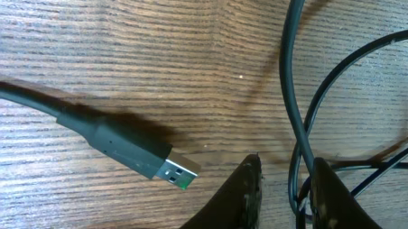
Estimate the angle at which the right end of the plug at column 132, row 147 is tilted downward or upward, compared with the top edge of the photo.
28° down

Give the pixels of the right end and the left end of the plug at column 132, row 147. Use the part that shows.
column 194, row 179 and column 62, row 110

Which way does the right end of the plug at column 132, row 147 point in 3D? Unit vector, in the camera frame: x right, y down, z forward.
[0.83, 0.53, 0.17]

